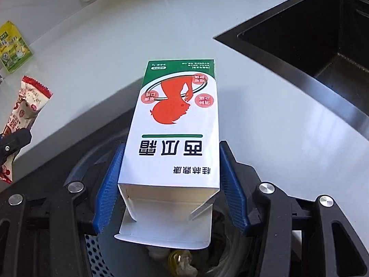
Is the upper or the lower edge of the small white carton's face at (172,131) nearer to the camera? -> Lower
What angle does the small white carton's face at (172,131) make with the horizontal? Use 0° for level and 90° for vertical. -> 13°
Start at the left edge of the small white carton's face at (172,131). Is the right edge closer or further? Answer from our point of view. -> Closer
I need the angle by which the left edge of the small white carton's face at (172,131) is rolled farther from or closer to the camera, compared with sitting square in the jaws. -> Farther by 8°
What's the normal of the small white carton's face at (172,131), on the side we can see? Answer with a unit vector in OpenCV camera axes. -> [-0.08, -0.49, -0.87]
